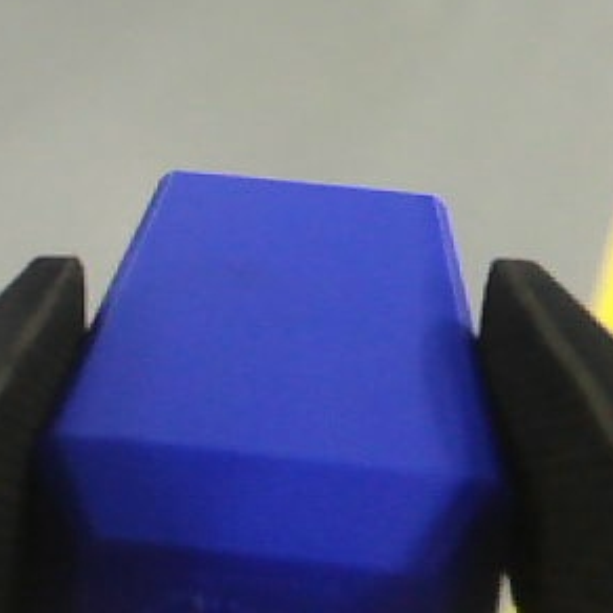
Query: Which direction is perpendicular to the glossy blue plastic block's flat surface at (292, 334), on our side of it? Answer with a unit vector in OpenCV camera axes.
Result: [0.08, -0.85, -0.51]
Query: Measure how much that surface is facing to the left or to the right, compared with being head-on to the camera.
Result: Right by 8°
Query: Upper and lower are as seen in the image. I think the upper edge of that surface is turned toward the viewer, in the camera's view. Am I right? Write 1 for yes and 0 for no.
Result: 0
